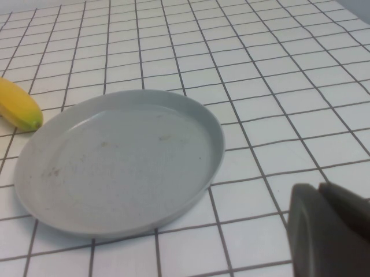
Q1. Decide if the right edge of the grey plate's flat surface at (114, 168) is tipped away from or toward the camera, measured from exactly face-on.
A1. toward the camera

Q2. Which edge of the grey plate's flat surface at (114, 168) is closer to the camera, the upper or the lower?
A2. the lower edge

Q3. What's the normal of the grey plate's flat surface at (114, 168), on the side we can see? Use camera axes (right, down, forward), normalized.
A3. [-0.10, -0.75, -0.66]

